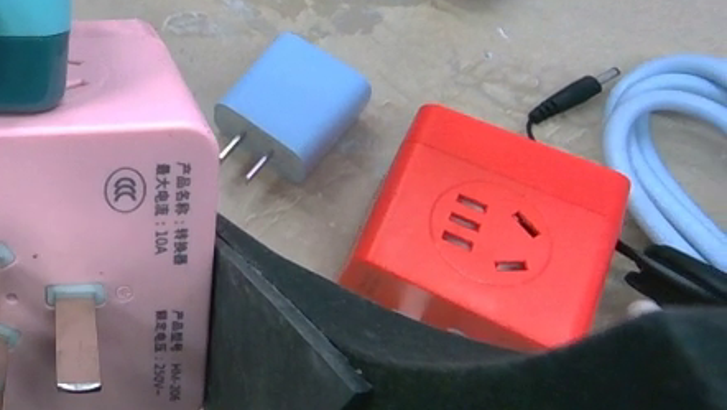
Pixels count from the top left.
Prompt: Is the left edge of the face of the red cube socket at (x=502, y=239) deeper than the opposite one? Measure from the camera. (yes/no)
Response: No

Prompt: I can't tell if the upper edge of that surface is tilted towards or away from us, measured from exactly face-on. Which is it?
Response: Away from us

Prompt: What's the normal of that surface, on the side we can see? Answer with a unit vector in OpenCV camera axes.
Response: (0.18, -0.36, -0.91)

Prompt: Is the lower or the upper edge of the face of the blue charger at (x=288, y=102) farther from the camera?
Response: The upper edge

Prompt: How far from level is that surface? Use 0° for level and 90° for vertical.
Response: 1 degree

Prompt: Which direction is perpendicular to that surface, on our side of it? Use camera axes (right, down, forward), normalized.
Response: (0.18, -0.35, -0.92)

